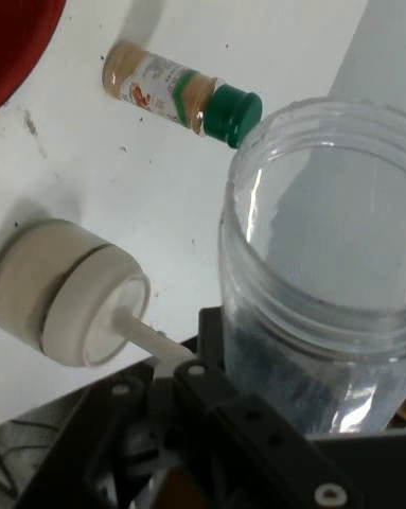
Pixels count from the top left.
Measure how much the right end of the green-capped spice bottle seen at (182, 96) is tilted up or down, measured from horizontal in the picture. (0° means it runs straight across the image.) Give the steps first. Ends: right (256, 128); left (105, 62)
Result: down by 24°
